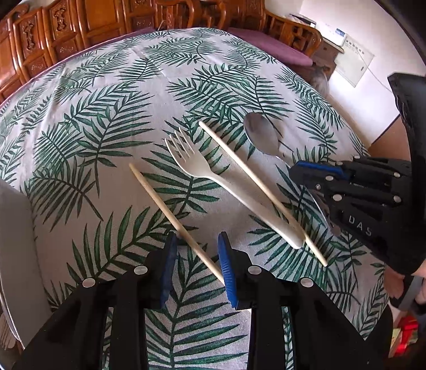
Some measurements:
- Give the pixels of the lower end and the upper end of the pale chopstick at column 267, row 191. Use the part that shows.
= column 326, row 266 and column 198, row 122
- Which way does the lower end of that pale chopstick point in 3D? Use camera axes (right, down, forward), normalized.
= x=0.64, y=0.72, z=-0.27
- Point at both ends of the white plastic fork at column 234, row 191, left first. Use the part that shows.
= column 163, row 141 and column 303, row 245
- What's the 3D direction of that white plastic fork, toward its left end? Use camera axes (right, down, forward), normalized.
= x=-0.79, y=-0.58, z=0.21
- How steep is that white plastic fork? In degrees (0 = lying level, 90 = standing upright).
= 3°
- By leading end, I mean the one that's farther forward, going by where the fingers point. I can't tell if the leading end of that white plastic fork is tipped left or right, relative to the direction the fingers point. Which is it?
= Left
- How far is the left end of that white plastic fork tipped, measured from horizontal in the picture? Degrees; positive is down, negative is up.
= -37
